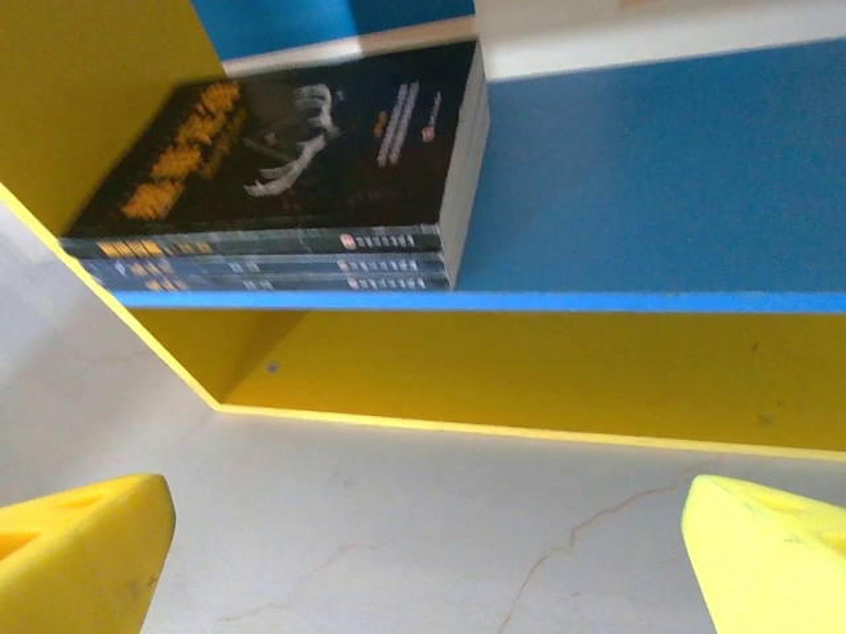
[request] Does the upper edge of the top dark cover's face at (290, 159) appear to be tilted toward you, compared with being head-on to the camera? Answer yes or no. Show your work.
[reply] Normal (right, down, forward): x=-0.24, y=-0.57, z=-0.79
Result: No.
